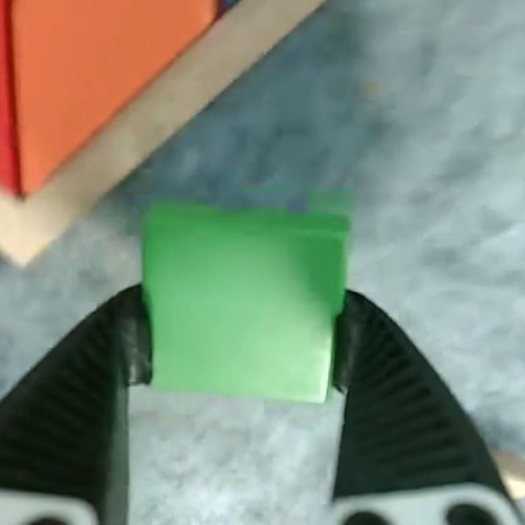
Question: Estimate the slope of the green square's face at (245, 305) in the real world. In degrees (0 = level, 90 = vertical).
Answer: 9°

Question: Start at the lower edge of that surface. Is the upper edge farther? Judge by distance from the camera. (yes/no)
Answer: No

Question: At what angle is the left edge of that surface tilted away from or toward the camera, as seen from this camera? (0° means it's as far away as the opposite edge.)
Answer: 4° away

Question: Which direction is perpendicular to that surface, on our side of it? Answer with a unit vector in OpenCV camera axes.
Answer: (-0.04, 0.32, -0.95)

